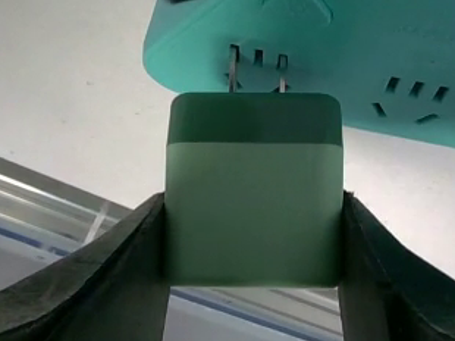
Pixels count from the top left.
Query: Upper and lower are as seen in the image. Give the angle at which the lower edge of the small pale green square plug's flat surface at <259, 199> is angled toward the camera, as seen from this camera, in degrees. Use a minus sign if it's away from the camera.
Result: 4
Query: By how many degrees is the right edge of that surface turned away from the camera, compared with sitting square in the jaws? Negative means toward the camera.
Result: 0
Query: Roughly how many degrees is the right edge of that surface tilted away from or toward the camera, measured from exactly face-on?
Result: 2° toward the camera
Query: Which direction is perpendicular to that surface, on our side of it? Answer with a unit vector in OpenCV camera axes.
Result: x=-0.09, y=-0.12, z=-0.99
